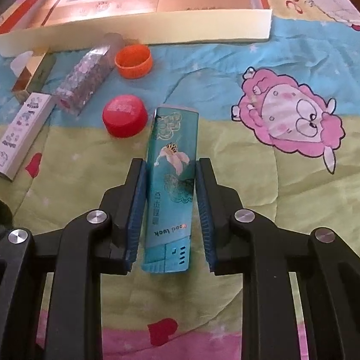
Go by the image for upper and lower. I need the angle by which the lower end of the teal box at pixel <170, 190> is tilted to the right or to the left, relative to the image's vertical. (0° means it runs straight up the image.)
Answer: 3 degrees to the left.
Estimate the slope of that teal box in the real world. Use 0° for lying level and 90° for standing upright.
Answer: 23 degrees.
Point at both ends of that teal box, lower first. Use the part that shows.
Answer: <166, 273> and <175, 106>
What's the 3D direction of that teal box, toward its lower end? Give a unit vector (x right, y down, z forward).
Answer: [-0.05, 1.00, -0.02]
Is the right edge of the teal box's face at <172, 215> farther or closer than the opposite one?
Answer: Farther.
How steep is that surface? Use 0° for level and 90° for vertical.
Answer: 32 degrees.
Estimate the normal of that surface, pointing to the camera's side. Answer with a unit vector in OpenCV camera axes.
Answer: [0.23, 0.03, -0.97]
